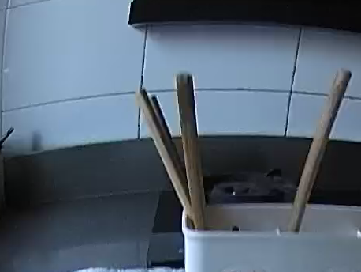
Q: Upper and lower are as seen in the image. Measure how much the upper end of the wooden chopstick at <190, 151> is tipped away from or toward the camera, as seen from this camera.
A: Toward by 30°.
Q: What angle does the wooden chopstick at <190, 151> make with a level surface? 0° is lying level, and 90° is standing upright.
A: 68°.
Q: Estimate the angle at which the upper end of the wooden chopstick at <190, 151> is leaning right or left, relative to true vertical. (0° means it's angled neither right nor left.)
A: Left by 7°.
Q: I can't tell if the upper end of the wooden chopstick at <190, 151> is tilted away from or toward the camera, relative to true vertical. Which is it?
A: Toward.
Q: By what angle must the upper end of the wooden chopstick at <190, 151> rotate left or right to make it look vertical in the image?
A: Turn it right by 5°.
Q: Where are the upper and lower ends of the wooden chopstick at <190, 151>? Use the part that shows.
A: <184, 72> and <199, 230>
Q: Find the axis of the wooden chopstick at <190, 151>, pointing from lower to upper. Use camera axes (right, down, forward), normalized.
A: x=-0.12, y=-0.88, z=-0.46
